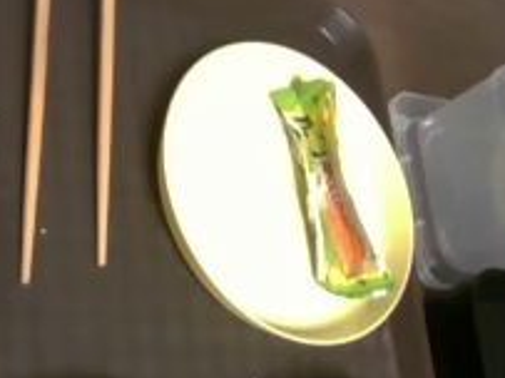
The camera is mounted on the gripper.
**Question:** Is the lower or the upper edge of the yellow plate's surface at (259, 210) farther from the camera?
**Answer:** upper

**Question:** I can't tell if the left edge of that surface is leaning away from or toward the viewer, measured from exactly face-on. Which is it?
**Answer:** toward

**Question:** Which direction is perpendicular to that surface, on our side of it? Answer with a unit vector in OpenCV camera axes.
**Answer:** [0.61, -0.34, -0.72]

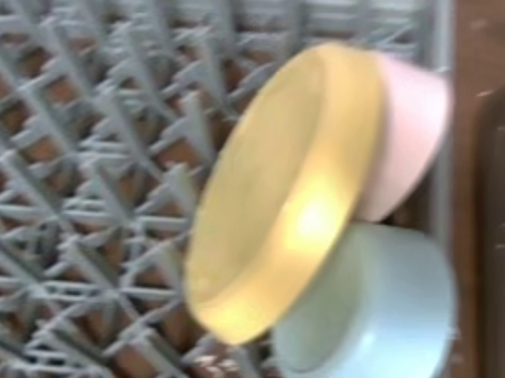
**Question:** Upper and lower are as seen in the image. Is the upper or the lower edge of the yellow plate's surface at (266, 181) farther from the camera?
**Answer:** upper

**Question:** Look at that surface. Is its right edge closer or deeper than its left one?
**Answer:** closer

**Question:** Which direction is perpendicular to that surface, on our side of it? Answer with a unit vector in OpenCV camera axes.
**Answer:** [-0.86, -0.41, -0.31]

